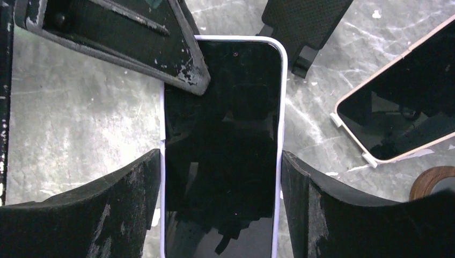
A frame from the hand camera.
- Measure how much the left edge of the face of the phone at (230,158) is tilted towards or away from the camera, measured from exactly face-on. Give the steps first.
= Normal (right, down, forward): [-0.08, 0.12, -0.99]
Result: away by 4°
